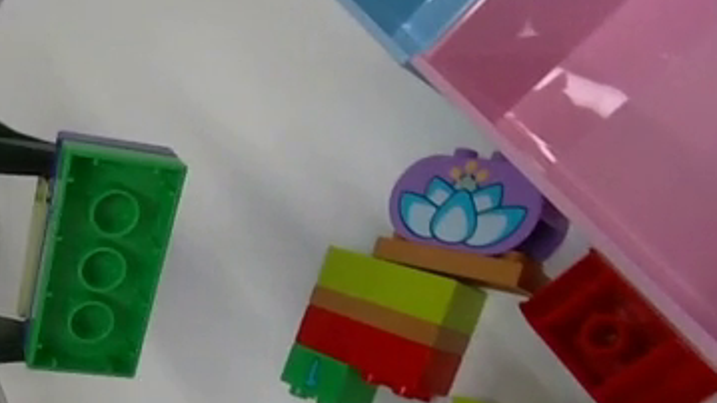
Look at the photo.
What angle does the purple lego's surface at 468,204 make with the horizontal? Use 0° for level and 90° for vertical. 0 deg.
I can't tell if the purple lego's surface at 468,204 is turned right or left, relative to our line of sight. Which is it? Left.
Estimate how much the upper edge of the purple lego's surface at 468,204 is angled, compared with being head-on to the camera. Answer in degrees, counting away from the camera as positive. 17
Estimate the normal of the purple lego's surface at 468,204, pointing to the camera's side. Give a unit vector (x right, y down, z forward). (-0.50, -0.27, -0.82)
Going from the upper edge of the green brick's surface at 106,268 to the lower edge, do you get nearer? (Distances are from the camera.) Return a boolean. False
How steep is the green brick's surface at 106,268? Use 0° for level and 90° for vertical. 63 deg.
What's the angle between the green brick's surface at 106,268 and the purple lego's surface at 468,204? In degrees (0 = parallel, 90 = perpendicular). 63 deg.
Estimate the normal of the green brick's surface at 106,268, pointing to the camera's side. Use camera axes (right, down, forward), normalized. (0.38, 0.29, -0.88)
